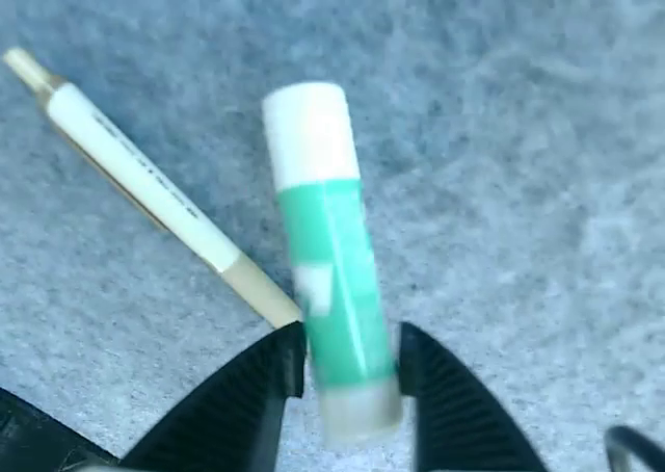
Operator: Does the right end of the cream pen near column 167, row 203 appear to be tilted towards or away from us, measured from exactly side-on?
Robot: away
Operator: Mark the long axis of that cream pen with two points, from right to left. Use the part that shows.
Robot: column 294, row 324 and column 8, row 50
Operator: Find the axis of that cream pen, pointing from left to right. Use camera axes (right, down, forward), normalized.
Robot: x=0.60, y=0.69, z=0.40
